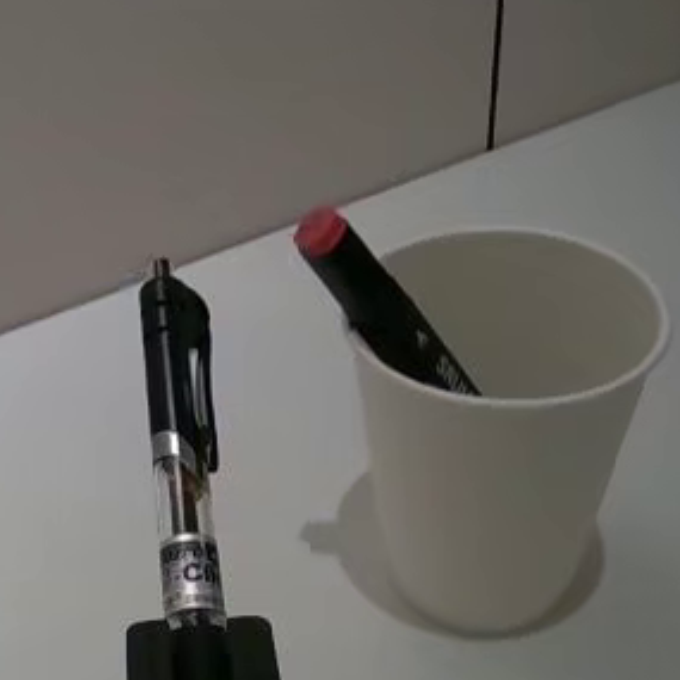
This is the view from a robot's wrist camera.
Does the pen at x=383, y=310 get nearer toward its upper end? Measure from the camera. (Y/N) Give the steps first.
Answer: Ends: upper x=302, y=218; lower x=465, y=405
Axis, lower to upper (right, down, forward): x=-0.55, y=-0.60, z=-0.59
Result: Y
